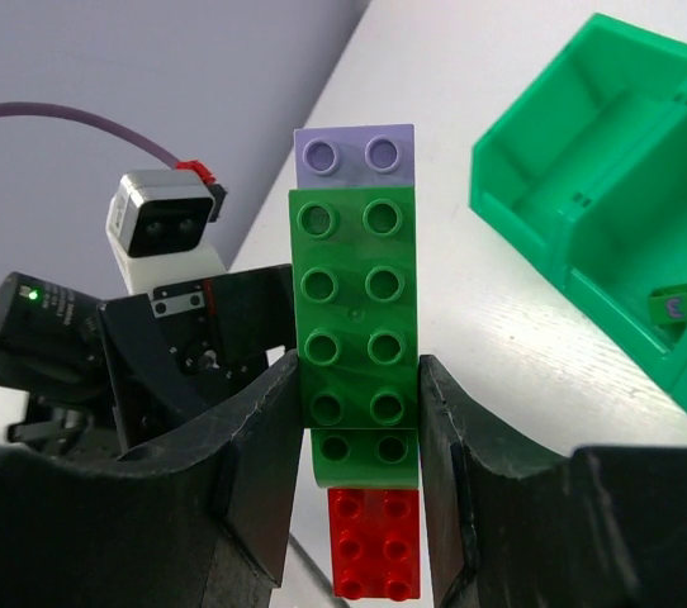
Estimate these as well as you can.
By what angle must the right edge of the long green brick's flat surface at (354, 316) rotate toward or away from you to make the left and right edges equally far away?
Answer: turn it 4 deg away from me
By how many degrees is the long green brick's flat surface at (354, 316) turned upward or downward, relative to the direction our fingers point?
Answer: 36 deg upward
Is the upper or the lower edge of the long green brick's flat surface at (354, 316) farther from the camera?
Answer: the lower edge
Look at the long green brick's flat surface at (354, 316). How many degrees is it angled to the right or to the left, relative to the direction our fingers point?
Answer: 1 deg to the left
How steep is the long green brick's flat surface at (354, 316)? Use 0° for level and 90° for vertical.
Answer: 53 deg
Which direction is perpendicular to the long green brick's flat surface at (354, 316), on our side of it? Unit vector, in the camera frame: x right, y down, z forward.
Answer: x=-0.09, y=0.25, z=-0.96
